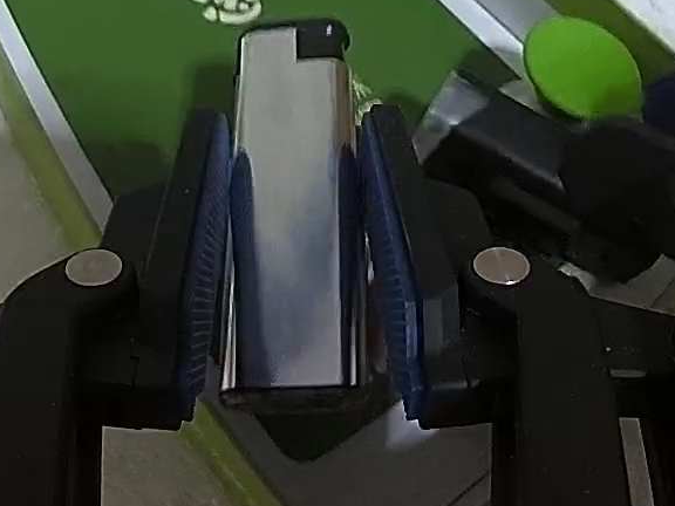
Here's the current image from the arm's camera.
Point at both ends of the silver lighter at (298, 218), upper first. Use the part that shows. (300, 19) and (296, 414)
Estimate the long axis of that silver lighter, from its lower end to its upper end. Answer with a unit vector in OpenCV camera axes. x=-0.02, y=-0.94, z=0.33
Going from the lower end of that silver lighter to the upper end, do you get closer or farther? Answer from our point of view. Farther
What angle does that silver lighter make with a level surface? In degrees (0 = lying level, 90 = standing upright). 4°
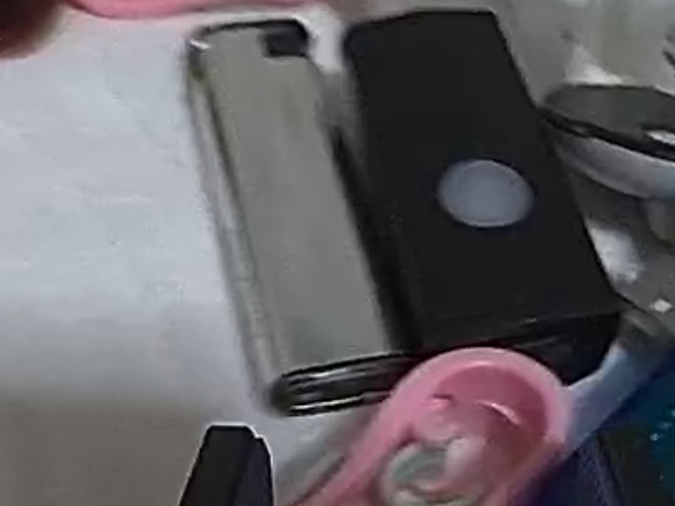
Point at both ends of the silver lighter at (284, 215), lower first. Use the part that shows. (333, 411) and (238, 19)
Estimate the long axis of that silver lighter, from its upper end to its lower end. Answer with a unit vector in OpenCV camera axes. x=0.21, y=0.75, z=-0.62
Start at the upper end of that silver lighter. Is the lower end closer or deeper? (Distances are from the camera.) Closer
